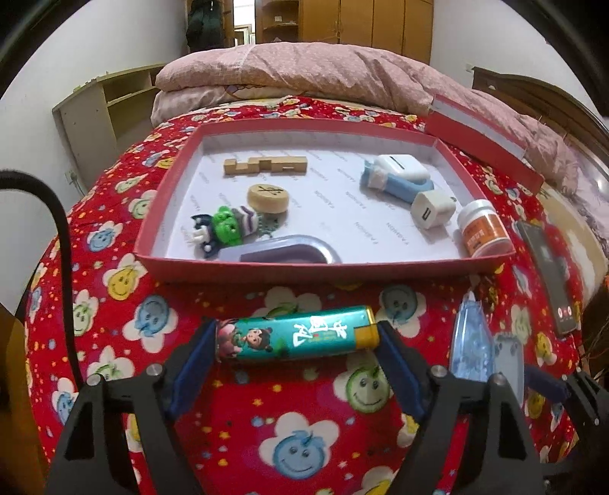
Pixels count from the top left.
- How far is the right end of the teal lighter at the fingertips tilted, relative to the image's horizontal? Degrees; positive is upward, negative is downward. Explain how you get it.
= Ends: right (377, 325); left (214, 342)
Result: 6
